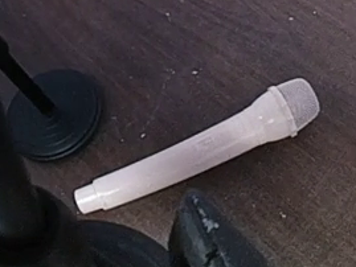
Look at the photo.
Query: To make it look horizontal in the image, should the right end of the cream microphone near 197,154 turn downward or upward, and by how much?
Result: Turn it down by 25°.
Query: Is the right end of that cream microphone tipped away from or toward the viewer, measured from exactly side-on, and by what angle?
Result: Toward by 6°.
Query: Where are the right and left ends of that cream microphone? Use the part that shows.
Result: 313,92 and 76,205
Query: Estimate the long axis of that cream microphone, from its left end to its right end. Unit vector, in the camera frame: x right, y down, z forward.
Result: [0.90, -0.42, -0.11]
